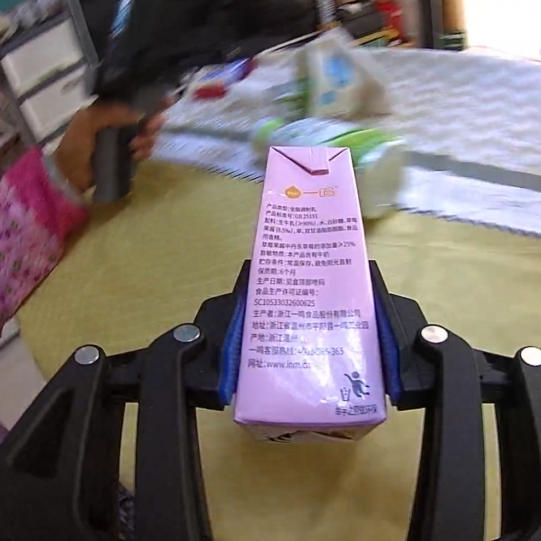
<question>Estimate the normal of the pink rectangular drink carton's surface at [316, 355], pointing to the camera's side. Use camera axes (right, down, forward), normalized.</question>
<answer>(-0.09, -0.57, -0.82)</answer>
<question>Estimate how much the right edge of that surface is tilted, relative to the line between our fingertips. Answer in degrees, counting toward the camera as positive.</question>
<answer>1</answer>
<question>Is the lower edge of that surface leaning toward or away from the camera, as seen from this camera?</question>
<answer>toward the camera</answer>
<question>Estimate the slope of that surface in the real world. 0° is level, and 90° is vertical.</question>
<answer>10 degrees</answer>
